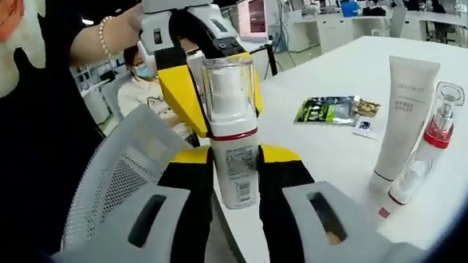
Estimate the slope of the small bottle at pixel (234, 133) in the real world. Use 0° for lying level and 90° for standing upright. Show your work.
Ends: upper (227, 57); lower (241, 208)
Axis, lower to upper (right, down, forward): x=-0.09, y=-0.93, z=-0.37
Up: x=-0.26, y=-0.78, z=-0.57
Result: 72 degrees.
